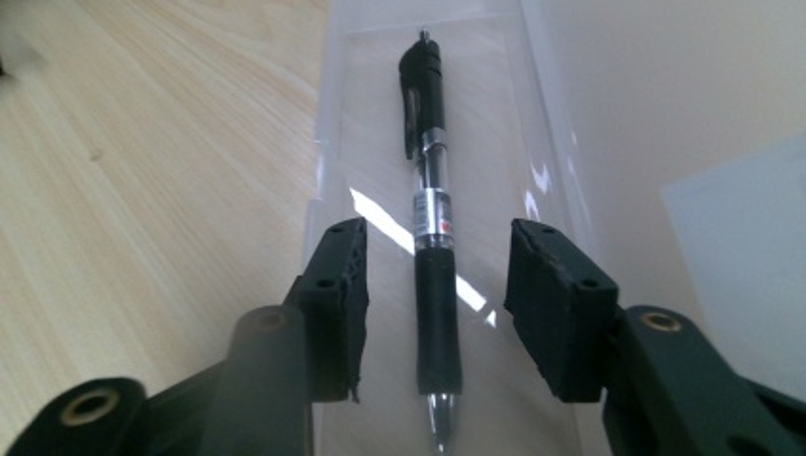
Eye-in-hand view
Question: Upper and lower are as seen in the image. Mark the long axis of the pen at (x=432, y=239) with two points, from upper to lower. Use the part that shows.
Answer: (x=416, y=31) and (x=448, y=453)

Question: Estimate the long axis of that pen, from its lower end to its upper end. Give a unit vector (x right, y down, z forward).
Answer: x=-0.04, y=-0.89, z=0.45

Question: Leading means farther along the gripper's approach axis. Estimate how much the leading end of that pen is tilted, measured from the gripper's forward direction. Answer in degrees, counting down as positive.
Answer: -45

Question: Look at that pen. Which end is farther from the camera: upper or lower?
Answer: upper

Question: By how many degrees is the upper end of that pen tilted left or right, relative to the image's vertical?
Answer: left by 4 degrees

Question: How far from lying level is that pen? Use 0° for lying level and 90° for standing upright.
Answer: 0 degrees

